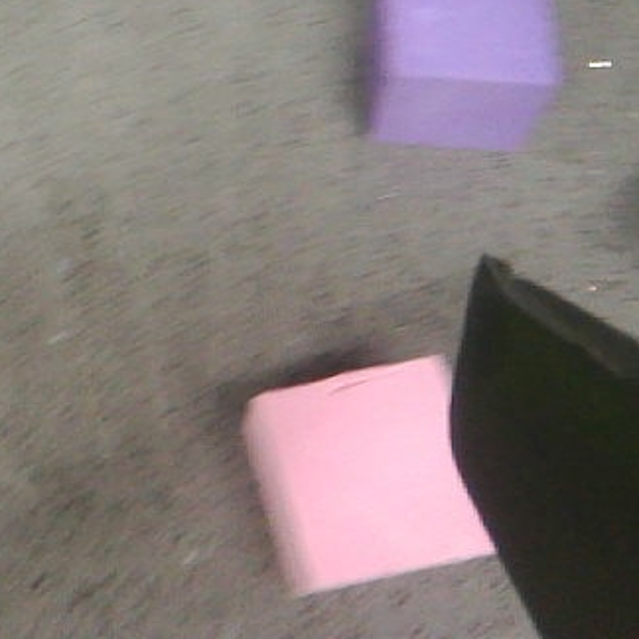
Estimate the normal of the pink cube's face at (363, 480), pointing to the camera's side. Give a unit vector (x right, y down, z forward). (0.11, -0.28, -0.95)
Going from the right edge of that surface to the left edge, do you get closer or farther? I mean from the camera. closer
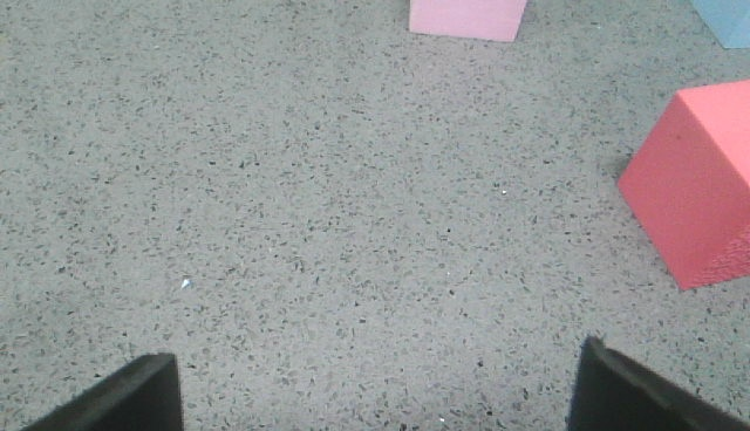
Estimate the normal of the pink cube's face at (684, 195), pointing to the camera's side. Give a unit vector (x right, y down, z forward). (-0.96, 0.16, -0.21)
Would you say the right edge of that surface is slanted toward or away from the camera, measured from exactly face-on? toward the camera
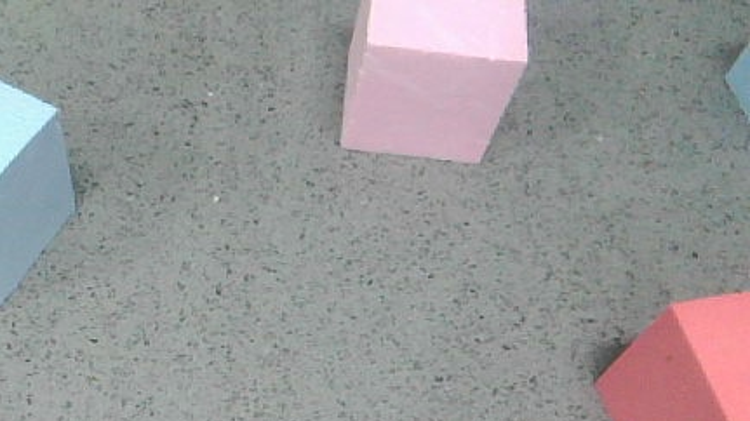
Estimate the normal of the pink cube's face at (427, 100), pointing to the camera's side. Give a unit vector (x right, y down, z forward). (-0.05, 0.79, -0.61)
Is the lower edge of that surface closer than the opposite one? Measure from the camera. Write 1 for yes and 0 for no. 0
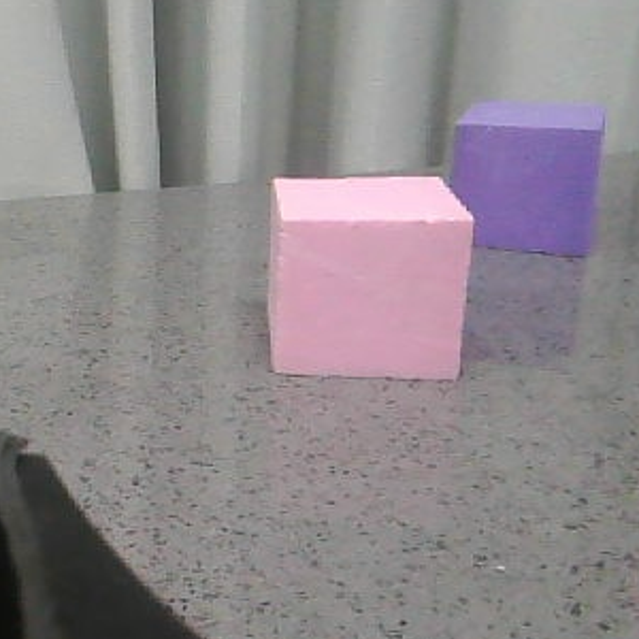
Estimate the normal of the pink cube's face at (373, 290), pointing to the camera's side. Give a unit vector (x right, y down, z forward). (0.06, 0.37, -0.93)
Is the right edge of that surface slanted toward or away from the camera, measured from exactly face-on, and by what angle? away from the camera by 6°
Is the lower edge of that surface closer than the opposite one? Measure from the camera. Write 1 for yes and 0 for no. 0
